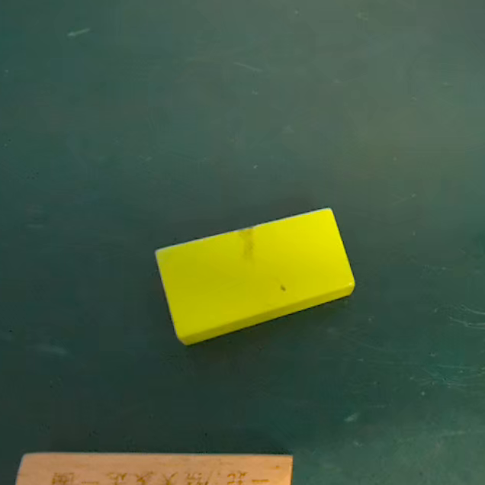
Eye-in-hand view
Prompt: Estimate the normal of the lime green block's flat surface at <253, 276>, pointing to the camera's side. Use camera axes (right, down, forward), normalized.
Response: x=-0.10, y=-0.27, z=-0.96

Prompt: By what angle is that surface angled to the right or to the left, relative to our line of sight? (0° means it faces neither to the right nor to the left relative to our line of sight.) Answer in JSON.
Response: {"direction": "left", "degrees": 5}

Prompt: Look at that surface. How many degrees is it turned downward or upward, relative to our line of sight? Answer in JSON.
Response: {"direction": "up", "degrees": 12}

